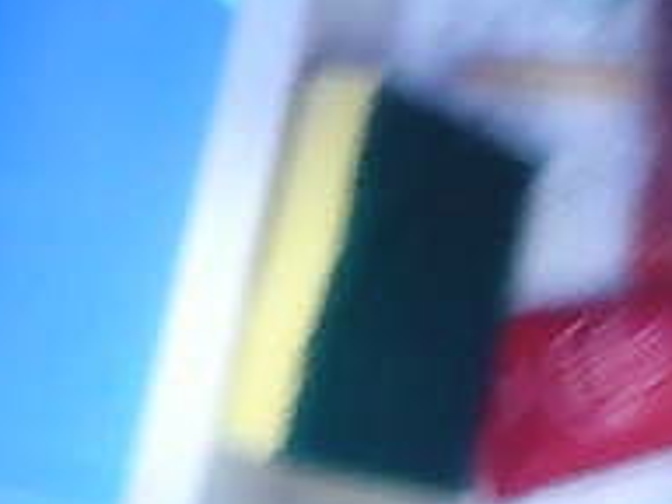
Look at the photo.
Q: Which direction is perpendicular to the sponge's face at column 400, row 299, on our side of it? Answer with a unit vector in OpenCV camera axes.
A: (0.68, 0.04, -0.73)
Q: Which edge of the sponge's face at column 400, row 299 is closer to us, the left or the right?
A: left
